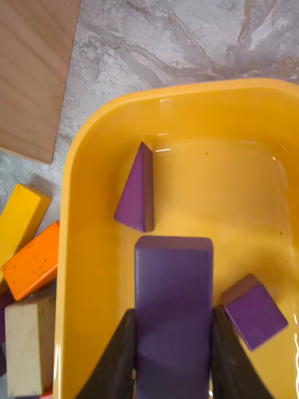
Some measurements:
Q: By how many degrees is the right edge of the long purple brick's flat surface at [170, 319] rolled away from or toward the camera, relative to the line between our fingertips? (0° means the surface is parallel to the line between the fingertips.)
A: toward the camera by 3°
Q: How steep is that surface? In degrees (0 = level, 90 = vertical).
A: 10°
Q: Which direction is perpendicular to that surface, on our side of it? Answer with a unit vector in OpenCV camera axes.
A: (-0.14, 0.05, -0.99)
